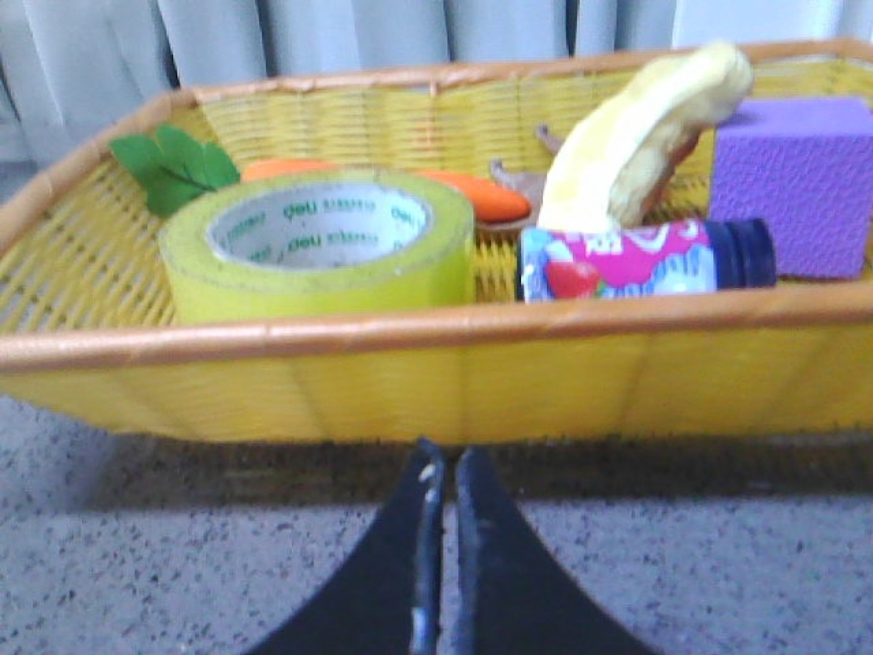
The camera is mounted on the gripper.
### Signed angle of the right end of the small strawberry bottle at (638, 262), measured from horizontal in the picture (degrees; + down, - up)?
-4

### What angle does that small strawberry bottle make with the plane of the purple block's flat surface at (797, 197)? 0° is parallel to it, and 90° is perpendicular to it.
14°

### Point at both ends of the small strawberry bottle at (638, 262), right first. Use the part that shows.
(774, 251) and (516, 271)

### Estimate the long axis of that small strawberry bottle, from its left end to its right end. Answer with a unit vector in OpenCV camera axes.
[0.99, -0.06, -0.15]

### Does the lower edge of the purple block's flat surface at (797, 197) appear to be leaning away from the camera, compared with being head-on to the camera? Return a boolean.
true

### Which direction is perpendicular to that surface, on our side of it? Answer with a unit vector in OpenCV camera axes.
[-0.34, 0.50, -0.80]

